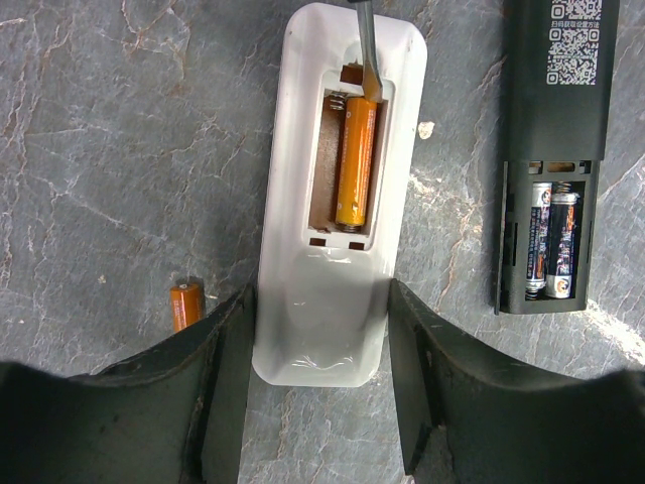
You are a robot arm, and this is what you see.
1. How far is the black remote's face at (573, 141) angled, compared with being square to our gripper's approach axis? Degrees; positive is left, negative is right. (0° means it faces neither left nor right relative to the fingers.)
-2
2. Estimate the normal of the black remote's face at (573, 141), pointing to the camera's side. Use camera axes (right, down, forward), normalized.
x=0.02, y=0.19, z=-0.98
